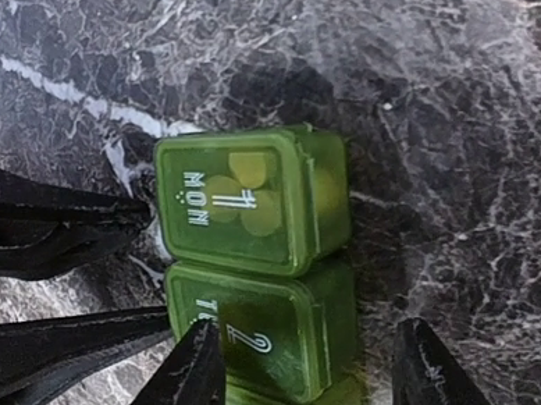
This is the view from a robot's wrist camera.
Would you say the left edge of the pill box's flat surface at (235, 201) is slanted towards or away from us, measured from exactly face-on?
Away.
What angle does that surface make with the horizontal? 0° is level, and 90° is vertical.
4 deg.
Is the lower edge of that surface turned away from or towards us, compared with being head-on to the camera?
Away.
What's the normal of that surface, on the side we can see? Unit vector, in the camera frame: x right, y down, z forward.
(-0.57, 0.18, -0.80)
